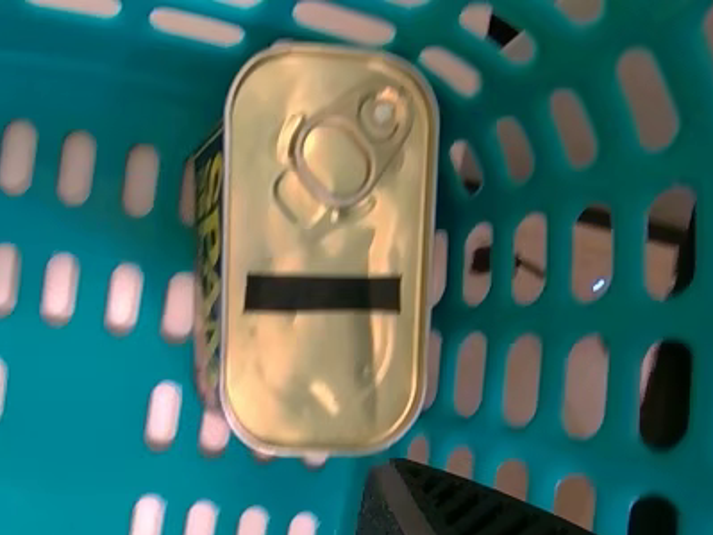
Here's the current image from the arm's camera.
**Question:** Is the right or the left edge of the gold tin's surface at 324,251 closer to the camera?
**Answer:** The left edge.

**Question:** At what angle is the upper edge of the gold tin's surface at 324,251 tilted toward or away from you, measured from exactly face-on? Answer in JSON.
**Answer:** {"direction": "away", "degrees": 7}

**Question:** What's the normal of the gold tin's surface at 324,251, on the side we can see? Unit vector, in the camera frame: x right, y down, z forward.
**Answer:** [0.38, -0.09, -0.92]

